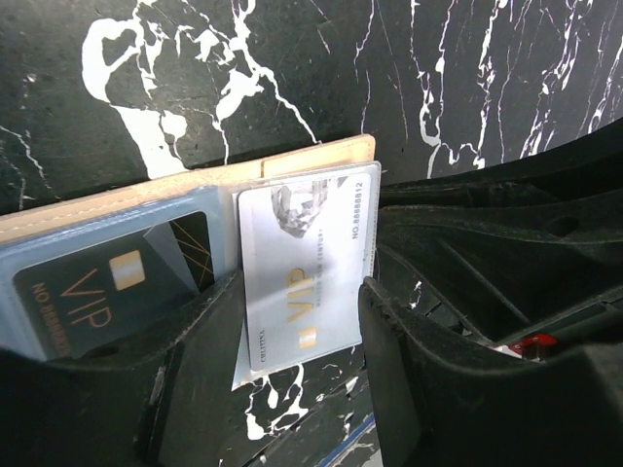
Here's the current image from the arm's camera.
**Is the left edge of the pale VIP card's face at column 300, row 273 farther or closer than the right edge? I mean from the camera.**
closer

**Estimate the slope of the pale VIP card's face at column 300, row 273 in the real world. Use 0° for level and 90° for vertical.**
10°

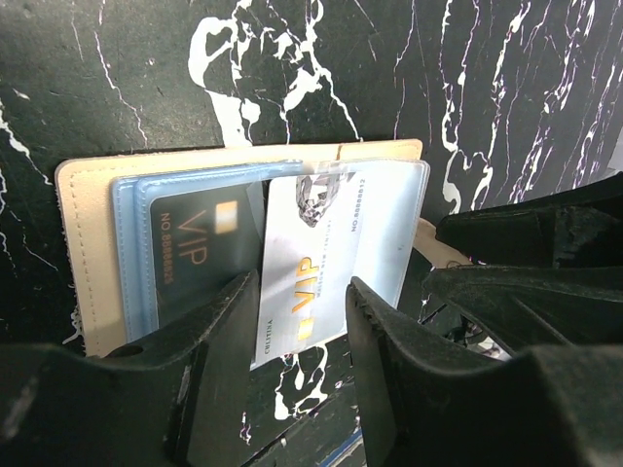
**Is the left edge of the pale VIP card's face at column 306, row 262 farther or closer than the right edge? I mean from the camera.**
closer

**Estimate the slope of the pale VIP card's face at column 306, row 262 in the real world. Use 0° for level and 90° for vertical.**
4°

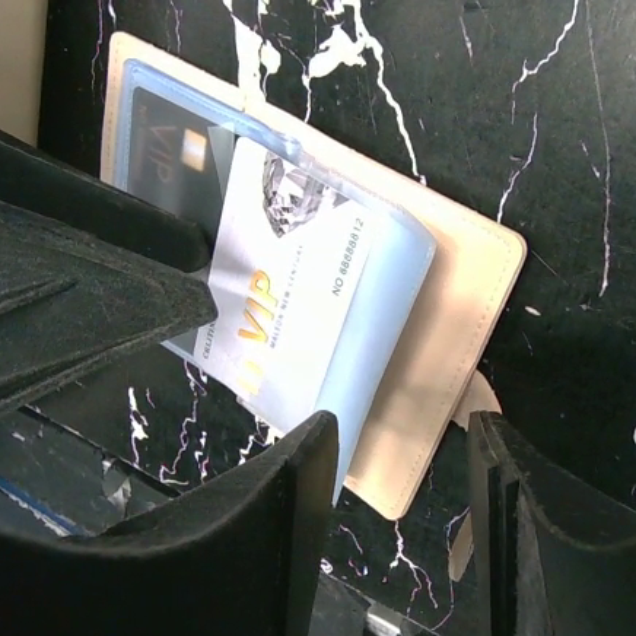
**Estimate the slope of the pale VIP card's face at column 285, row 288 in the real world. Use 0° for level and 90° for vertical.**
3°

